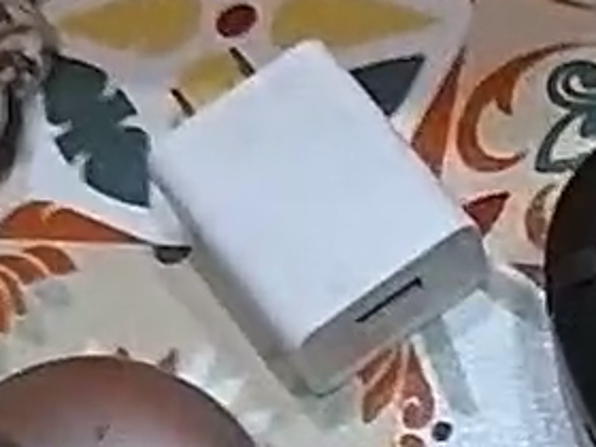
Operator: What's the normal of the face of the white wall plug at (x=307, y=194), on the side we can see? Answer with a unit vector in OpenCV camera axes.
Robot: [-0.23, -0.45, -0.86]
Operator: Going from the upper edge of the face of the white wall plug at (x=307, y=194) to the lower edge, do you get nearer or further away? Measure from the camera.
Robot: Nearer
